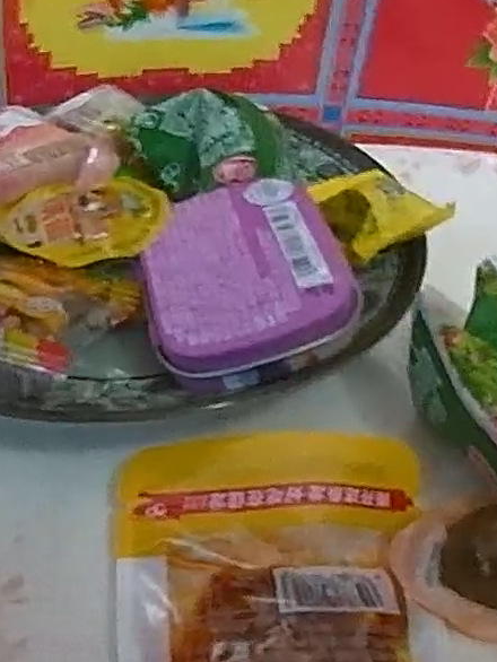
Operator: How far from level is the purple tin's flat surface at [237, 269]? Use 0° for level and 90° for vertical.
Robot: 18°.
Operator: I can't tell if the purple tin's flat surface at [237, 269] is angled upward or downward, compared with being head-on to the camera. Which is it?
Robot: Up.
